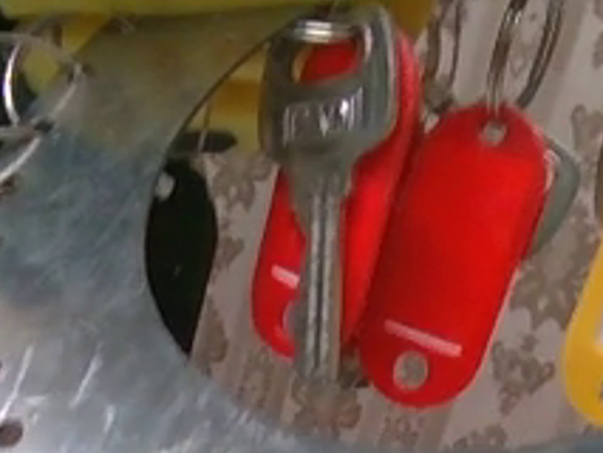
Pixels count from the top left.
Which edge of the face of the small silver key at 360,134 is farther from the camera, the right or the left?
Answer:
left
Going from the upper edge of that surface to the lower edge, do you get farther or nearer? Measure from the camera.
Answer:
nearer
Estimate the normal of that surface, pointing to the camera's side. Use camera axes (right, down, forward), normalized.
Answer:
(-0.44, -0.18, -0.88)
